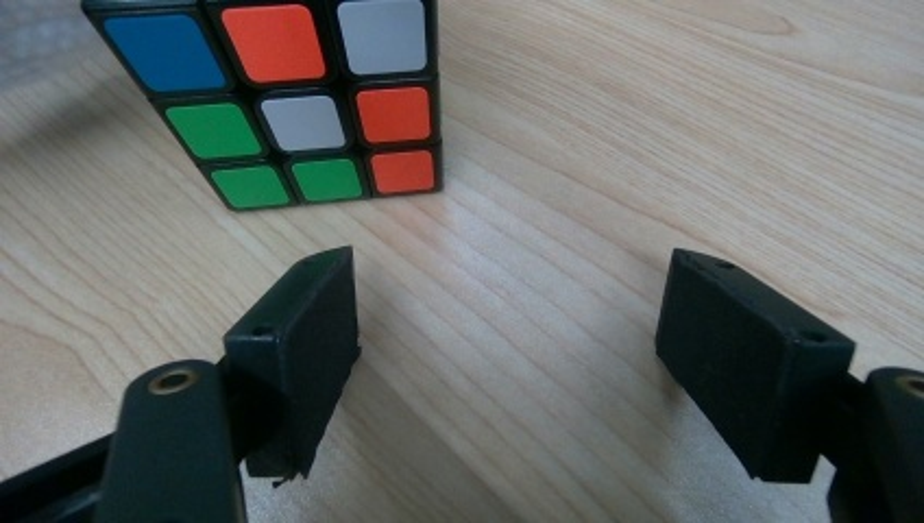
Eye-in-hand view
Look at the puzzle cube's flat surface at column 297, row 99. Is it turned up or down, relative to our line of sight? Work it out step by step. Normal (right, down, forward): [0.11, 0.86, -0.50]
Result: down
